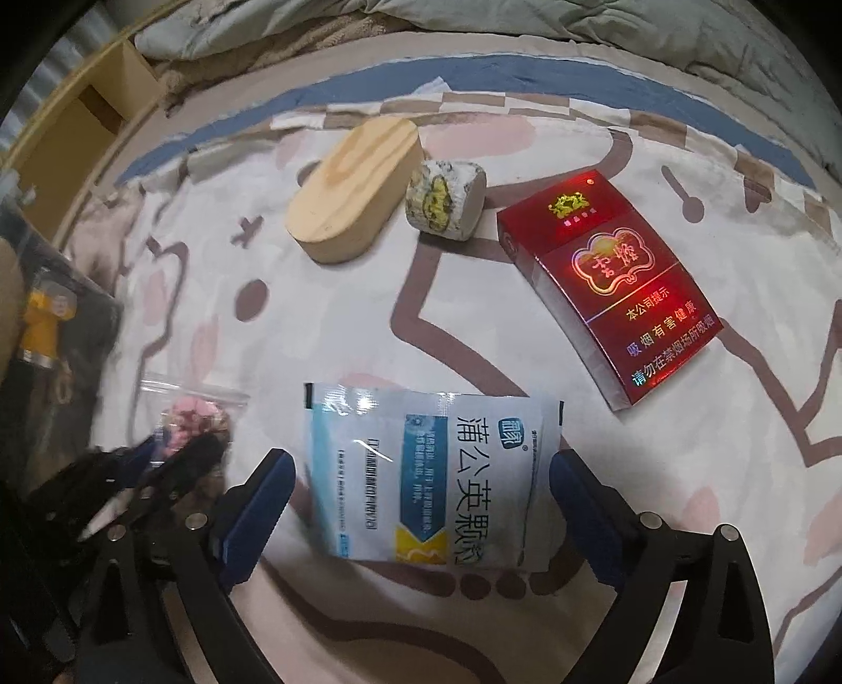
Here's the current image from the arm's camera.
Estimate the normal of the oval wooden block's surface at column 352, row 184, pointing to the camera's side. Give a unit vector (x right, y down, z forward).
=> x=-0.17, y=-0.24, z=-0.96
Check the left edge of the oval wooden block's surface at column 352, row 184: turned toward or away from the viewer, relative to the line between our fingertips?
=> away
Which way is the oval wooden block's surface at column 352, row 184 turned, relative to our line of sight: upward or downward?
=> up
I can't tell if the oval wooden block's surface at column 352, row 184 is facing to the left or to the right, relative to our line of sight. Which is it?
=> left
